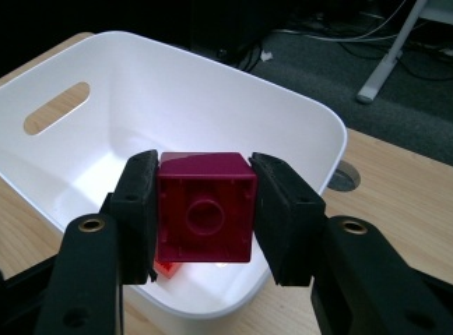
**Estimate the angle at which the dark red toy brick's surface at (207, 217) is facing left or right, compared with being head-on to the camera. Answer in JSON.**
{"direction": "right", "degrees": 6}

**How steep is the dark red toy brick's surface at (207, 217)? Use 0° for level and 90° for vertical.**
54°

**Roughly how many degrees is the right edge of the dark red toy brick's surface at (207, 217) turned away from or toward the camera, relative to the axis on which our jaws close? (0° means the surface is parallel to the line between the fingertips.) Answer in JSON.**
{"direction": "none", "degrees": 0}

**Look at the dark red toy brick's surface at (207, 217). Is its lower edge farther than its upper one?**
yes

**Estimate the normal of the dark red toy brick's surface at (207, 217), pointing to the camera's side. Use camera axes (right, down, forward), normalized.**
(0.15, 0.25, -0.96)

